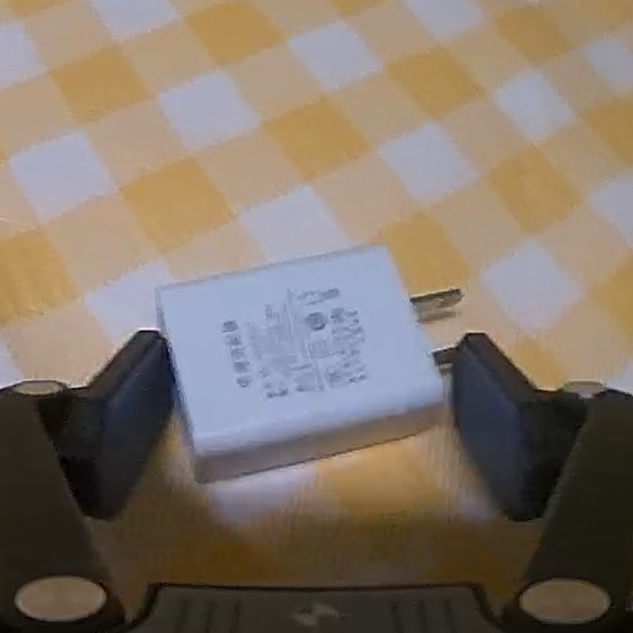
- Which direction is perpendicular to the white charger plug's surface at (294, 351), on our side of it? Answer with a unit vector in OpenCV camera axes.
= x=0.08, y=-0.39, z=-0.92
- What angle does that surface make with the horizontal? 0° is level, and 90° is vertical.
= 6 degrees.
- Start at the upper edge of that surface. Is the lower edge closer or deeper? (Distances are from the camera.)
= Closer.
